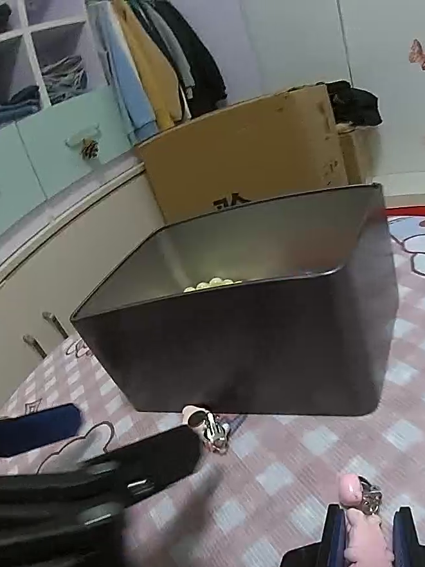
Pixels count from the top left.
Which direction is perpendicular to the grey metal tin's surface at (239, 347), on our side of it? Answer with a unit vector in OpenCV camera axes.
x=-0.42, y=0.54, z=-0.73
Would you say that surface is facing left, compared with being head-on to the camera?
Yes
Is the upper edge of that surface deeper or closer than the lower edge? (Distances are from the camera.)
Closer
